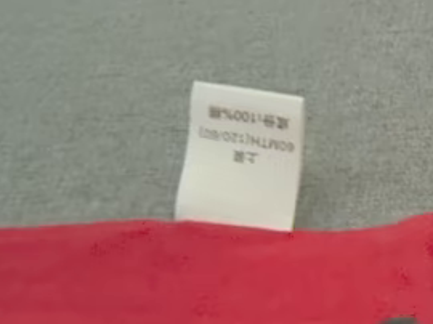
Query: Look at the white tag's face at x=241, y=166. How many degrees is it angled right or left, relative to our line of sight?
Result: left by 4°
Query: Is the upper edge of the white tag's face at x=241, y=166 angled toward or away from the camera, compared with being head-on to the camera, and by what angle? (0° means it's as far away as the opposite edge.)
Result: toward by 2°
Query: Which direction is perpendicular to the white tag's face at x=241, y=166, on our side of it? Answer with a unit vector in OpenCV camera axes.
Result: [-0.10, 0.03, -0.99]
